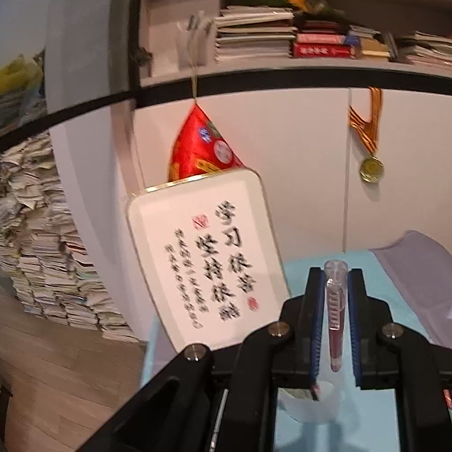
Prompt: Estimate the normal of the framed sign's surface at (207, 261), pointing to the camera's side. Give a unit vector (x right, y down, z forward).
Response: x=0.10, y=0.06, z=-0.99

